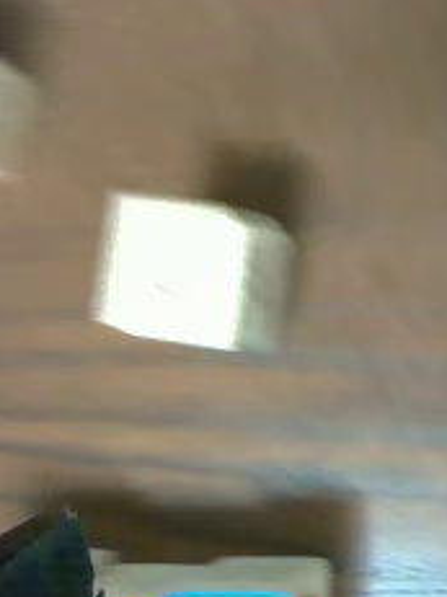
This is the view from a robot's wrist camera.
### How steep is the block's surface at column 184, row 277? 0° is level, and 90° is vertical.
0°

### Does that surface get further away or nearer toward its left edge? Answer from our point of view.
further away

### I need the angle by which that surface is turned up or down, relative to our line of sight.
5° up

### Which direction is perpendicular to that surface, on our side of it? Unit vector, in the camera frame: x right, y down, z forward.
(-0.43, -0.05, -0.90)

